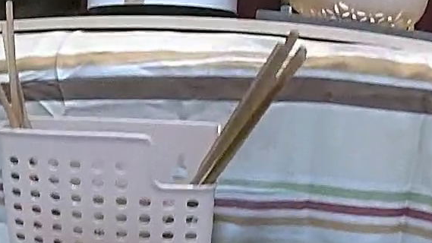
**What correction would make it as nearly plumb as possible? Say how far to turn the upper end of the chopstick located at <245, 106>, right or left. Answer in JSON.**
{"turn": "left", "degrees": 28}

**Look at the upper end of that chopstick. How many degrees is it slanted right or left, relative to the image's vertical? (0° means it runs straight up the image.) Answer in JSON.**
{"direction": "right", "degrees": 33}

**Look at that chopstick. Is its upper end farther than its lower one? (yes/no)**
No

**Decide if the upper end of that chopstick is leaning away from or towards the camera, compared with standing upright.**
Towards

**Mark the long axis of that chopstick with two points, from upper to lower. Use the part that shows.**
<294, 31> and <195, 183>

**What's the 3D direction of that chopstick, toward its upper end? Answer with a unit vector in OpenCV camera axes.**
x=0.46, y=-0.74, z=-0.48

